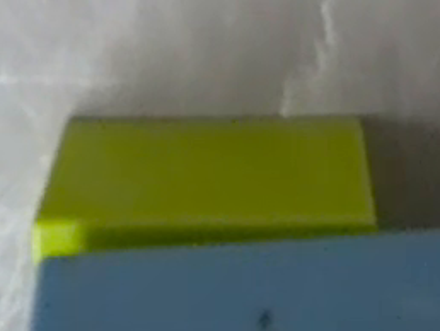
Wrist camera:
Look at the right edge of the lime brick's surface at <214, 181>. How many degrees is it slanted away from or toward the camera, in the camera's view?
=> Toward by 2 deg
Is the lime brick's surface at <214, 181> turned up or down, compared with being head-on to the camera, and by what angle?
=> Up by 57 deg
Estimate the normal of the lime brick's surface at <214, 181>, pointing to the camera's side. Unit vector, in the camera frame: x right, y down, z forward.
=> (-0.01, -0.85, -0.53)
